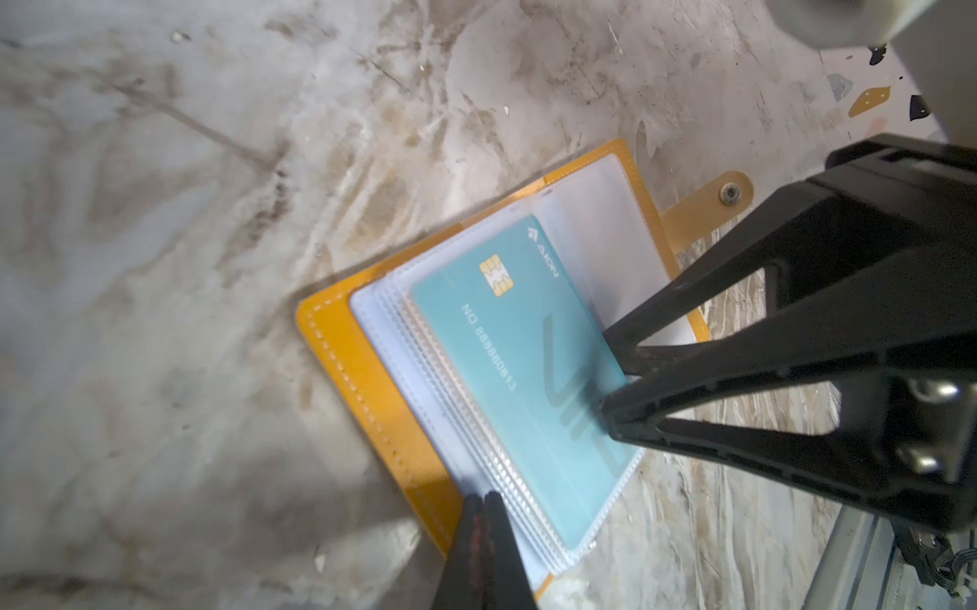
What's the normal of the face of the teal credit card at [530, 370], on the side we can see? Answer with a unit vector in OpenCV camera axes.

(0.51, -0.23, -0.83)

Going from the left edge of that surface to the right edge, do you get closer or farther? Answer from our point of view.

farther

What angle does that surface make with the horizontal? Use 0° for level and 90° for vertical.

0 degrees

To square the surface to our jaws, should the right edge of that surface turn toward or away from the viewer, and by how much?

turn it 29 degrees toward the viewer

